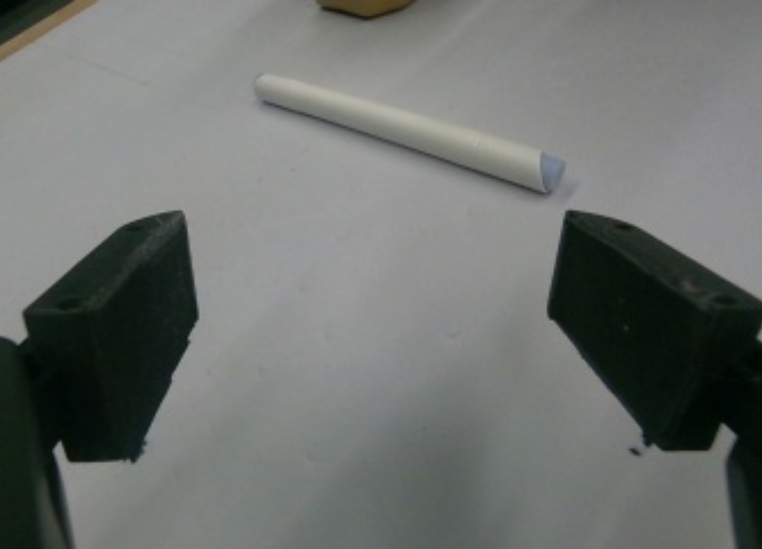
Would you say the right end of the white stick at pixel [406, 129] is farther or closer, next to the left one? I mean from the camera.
closer

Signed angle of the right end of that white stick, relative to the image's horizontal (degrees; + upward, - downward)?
-17

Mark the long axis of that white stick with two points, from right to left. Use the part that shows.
[560, 178] and [254, 83]

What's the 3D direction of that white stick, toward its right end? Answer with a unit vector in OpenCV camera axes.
[0.78, 0.41, -0.47]

